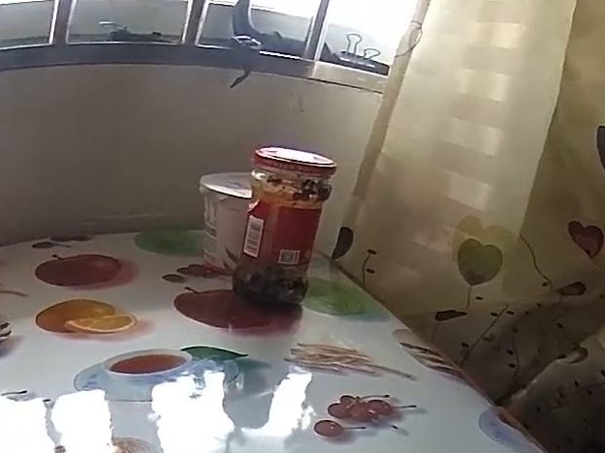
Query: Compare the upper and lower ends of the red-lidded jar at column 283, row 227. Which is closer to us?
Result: The upper end.
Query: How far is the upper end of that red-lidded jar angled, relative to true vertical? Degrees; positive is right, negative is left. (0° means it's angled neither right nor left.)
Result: 1
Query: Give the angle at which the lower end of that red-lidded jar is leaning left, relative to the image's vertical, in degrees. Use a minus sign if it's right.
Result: 13
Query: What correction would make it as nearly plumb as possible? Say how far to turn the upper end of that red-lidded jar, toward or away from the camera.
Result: Turn it toward the camera by 1°.
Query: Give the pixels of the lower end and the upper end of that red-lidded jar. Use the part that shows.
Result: column 266, row 304 and column 301, row 150
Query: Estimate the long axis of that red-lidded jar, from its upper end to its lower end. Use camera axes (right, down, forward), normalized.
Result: x=-0.21, y=0.95, z=0.25
